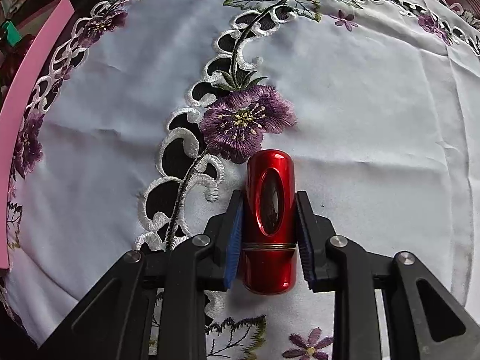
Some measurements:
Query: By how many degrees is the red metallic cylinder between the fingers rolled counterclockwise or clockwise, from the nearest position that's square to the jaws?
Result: clockwise by 2°
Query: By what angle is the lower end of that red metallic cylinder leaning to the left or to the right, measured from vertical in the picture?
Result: to the left by 2°
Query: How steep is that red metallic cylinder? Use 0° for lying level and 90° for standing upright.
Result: 6°
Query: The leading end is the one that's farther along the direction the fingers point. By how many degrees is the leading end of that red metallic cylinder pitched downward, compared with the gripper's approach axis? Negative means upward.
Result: -57
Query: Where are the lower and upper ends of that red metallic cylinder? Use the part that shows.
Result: <267, 294> and <272, 149>
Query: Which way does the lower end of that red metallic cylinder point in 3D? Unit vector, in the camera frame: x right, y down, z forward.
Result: [-0.06, 0.99, -0.12]
